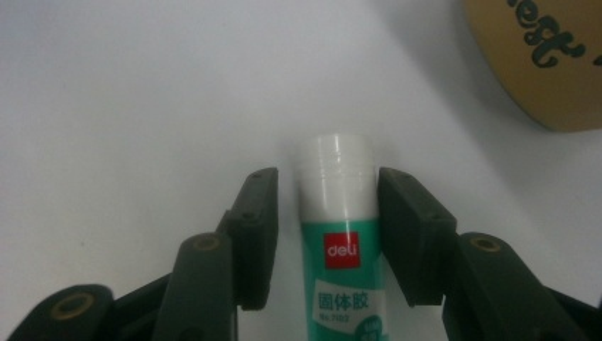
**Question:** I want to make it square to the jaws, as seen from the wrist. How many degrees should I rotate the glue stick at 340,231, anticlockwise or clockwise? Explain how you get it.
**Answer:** Ends: upper 333,134; lower 346,340
Axis, lower to upper (right, down, forward): [-0.05, -0.99, 0.14]
Fingers: [-0.01, -0.31, 0.95]
Result: turn it 3 deg clockwise

